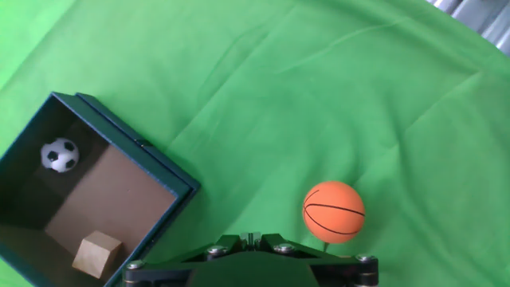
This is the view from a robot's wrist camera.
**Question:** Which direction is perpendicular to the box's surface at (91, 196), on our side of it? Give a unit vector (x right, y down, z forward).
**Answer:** [-0.02, 0.03, -1.00]

